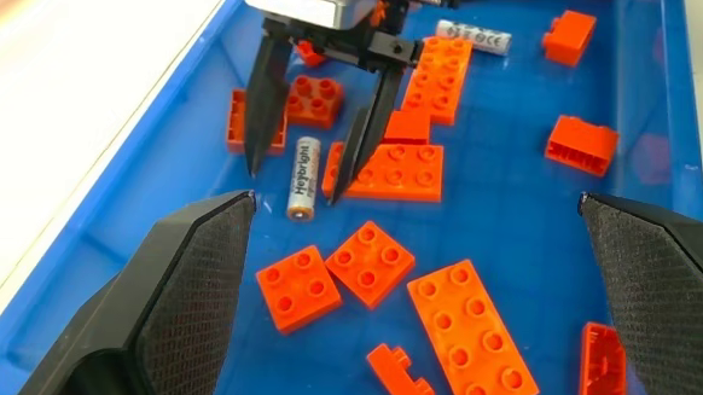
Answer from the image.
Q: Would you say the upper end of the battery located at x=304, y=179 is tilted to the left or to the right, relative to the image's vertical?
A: right
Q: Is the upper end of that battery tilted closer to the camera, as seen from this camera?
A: no
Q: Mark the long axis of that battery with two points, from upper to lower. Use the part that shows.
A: x=310, y=137 and x=298, y=220
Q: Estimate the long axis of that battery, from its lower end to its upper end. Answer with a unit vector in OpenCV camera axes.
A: [0.07, -0.86, 0.50]
